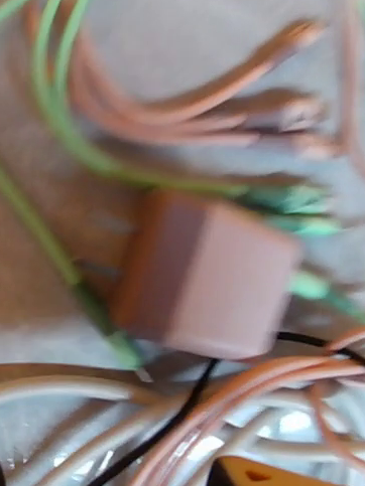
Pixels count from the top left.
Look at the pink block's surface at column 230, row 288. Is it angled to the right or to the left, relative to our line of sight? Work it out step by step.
Normal (right, down, forward): x=0.36, y=0.10, z=-0.93
Result: To the right.
